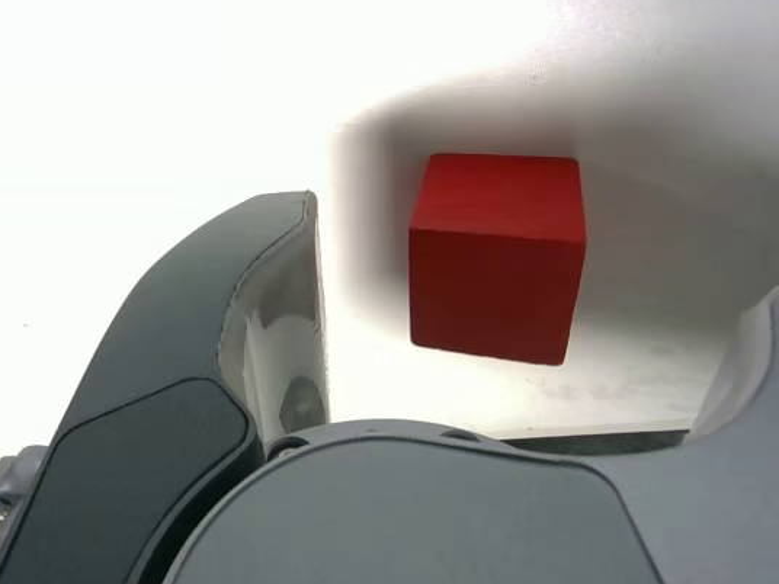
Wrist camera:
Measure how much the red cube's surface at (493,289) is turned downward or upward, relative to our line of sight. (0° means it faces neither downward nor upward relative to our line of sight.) down by 37 deg
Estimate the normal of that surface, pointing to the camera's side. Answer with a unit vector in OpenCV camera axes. (-0.22, 0.60, -0.77)
